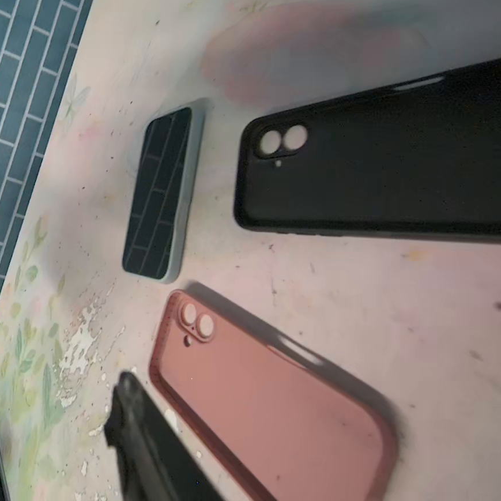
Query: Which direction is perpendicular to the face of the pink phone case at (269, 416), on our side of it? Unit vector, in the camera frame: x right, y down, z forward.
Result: [-0.65, -0.21, -0.73]
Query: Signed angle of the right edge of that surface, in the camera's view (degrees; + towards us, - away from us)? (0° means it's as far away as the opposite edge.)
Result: 39
